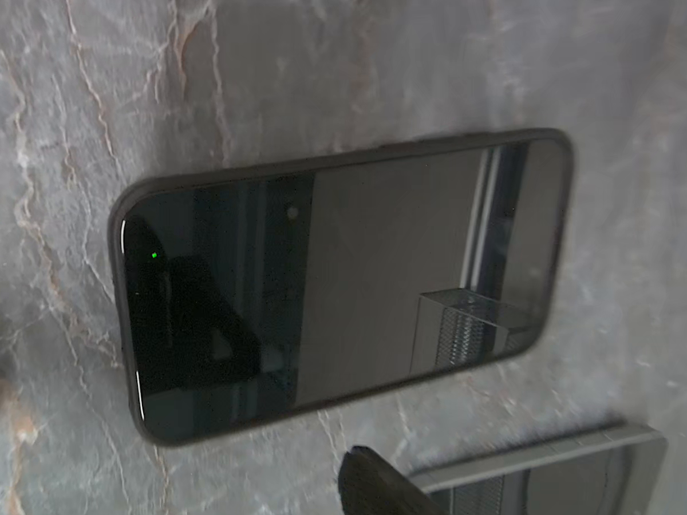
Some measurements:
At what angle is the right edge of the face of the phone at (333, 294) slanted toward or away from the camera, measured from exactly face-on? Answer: away by 37°
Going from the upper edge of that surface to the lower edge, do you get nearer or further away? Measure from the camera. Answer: further away
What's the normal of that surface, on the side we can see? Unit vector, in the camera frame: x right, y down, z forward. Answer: x=0.60, y=0.26, z=-0.76
